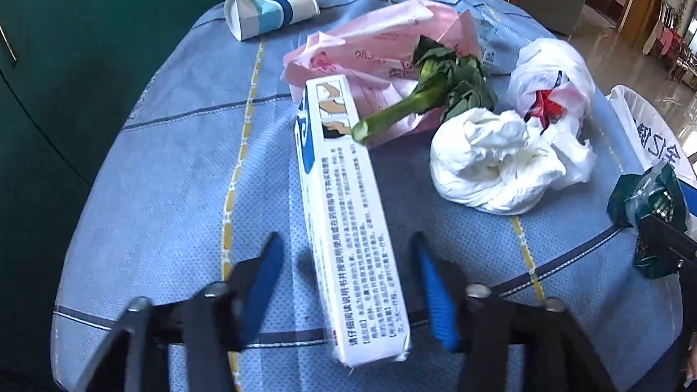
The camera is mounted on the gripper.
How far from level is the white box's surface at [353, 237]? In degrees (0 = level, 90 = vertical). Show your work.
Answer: Normal (right, down, forward): [0.00, -0.47, -0.88]
Up: [-0.02, -0.49, -0.87]
Result: 2°
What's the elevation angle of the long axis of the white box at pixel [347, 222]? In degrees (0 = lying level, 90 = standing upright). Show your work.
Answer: Ends: lower [378, 365]; upper [318, 78]
Axis, upper to lower (right, down, forward): [0.19, 0.86, -0.47]
Up: [-0.02, -0.49, -0.87]
Result: 1°
